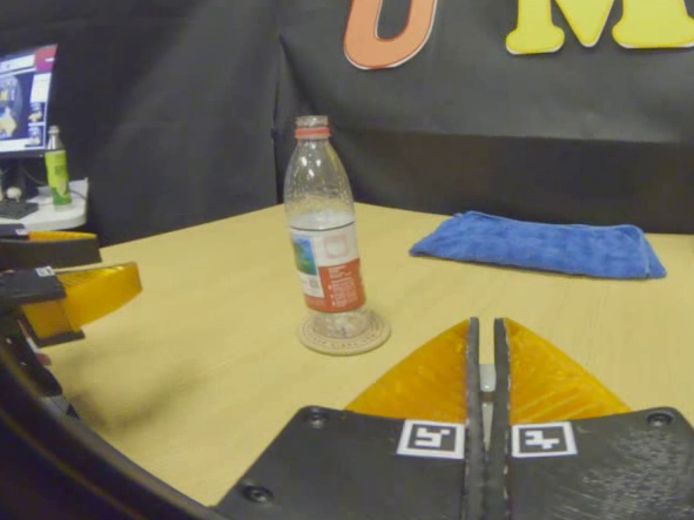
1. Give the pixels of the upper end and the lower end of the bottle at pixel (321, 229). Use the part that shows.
(311, 115) and (345, 340)
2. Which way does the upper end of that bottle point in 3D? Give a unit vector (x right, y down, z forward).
x=-0.13, y=-0.94, z=-0.32
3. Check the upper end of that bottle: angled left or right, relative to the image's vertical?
left
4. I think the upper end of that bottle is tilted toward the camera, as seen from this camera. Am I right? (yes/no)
yes
